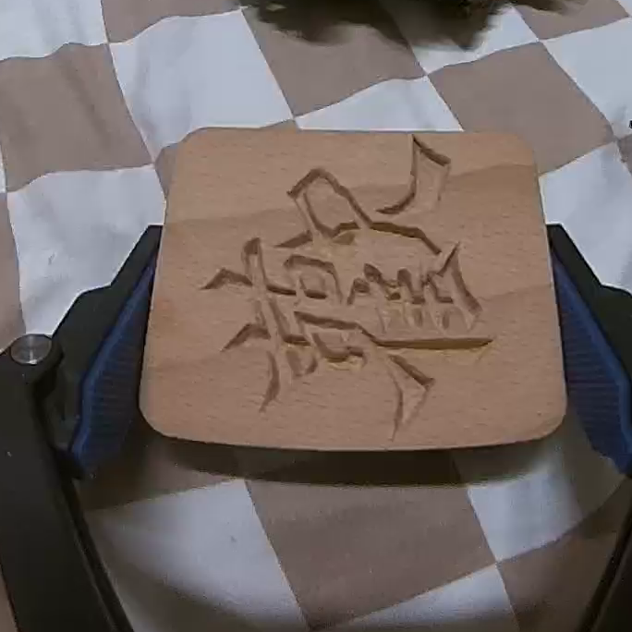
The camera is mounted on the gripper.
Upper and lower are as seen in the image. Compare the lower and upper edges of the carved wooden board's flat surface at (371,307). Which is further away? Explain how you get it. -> Normal (right, down, forward): (-0.05, -0.26, -0.96)
Result: The upper edge
